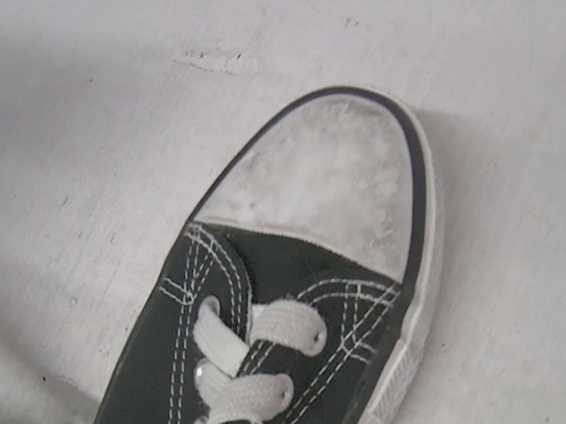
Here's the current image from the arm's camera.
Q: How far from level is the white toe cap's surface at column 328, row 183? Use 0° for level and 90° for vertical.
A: 3°
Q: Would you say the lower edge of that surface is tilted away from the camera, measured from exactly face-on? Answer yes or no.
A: No
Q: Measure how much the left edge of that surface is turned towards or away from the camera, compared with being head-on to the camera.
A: 8° away
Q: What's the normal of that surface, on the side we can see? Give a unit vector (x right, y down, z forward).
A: x=-0.17, y=-0.61, z=-0.77
